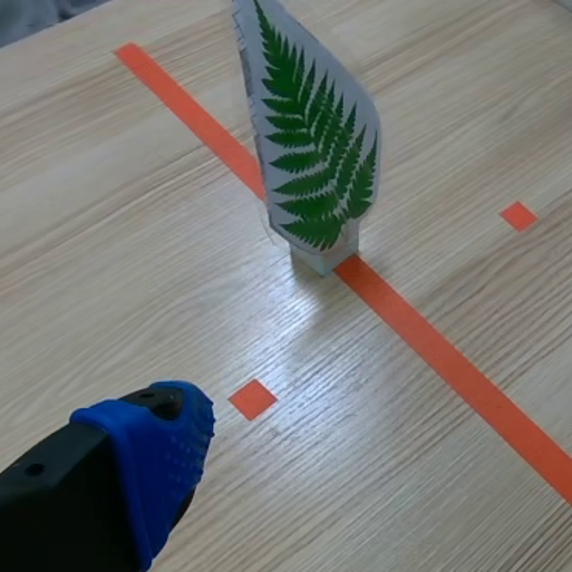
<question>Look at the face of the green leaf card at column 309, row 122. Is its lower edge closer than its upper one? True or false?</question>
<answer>False</answer>
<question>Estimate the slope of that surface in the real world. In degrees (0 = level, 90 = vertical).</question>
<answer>70 degrees</answer>
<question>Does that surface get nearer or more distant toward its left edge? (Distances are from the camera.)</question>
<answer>Nearer</answer>
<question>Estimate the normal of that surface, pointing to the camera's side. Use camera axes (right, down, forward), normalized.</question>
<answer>[0.57, 0.35, -0.74]</answer>
